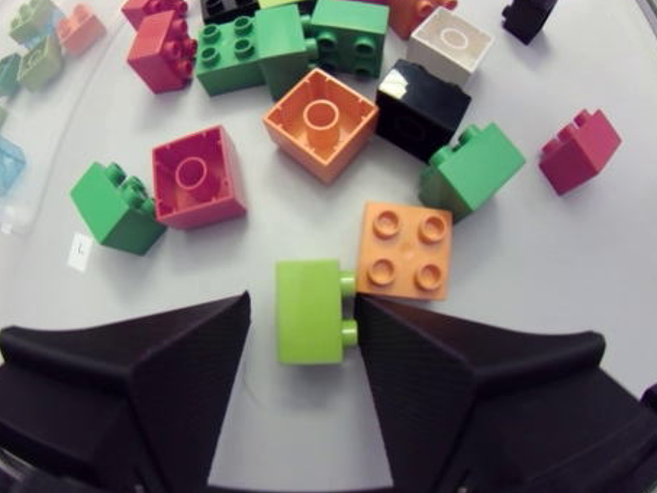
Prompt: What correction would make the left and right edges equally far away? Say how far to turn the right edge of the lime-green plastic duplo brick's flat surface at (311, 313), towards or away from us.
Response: turn it away from us by 4 degrees

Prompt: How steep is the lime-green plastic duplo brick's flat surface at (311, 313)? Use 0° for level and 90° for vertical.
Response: 0 degrees

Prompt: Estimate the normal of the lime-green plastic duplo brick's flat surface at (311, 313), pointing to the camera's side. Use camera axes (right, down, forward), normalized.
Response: x=-0.03, y=-0.15, z=-0.99

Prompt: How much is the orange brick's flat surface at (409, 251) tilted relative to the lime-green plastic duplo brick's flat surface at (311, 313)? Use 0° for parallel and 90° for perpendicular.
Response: 2 degrees

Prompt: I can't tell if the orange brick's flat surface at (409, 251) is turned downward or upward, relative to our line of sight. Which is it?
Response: up

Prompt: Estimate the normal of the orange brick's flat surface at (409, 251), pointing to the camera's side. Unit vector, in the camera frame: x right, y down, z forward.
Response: x=0.00, y=-0.16, z=-0.99

